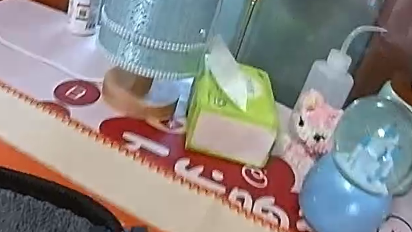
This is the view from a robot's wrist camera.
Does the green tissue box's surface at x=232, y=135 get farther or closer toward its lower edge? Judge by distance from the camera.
farther
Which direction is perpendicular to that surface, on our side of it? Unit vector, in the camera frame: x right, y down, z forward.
(-0.03, 0.49, -0.87)
